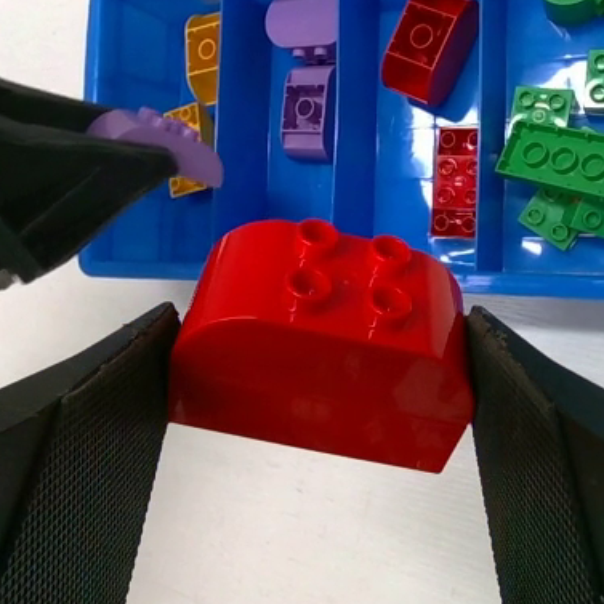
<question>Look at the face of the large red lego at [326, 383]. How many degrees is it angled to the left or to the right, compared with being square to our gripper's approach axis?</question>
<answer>left by 3°</answer>
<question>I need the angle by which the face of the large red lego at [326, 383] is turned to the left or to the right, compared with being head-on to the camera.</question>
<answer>left by 7°</answer>
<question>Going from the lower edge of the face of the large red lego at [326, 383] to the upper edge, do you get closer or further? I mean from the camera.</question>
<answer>closer</answer>
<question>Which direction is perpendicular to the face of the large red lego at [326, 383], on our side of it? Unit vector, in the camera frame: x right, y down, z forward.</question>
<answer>x=-0.12, y=0.63, z=-0.77</answer>
